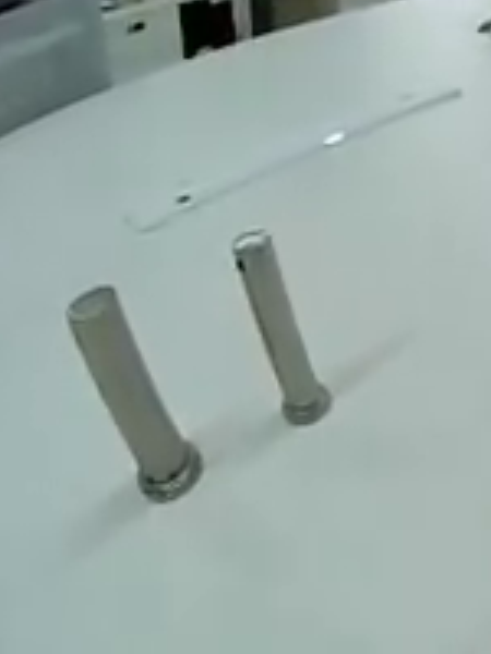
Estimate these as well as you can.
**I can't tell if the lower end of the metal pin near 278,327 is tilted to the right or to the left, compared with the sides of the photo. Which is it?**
to the right

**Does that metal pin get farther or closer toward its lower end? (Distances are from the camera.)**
farther

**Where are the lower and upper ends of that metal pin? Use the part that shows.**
314,421 and 249,231

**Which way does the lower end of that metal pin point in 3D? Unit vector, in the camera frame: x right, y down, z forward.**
(0.32, 0.82, 0.47)

